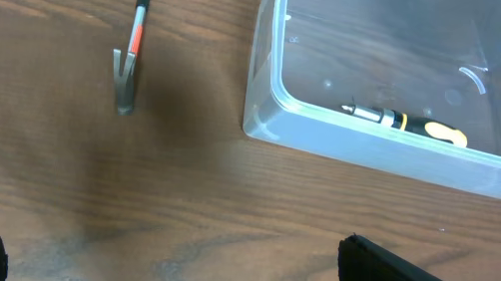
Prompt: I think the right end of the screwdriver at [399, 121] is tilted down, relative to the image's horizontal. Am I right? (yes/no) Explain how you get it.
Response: Ends: right [469, 138]; left [341, 106]
Result: Yes.

